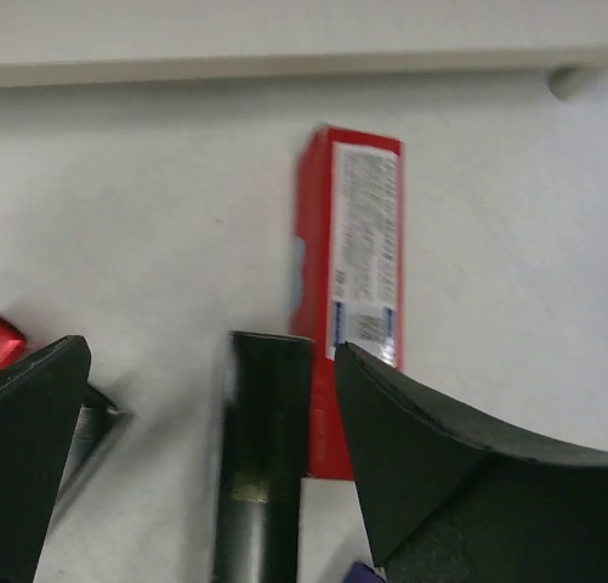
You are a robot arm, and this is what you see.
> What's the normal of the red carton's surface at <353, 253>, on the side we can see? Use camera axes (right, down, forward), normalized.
(0.32, -0.23, -0.92)
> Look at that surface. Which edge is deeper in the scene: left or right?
right
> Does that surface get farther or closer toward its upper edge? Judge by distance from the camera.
farther
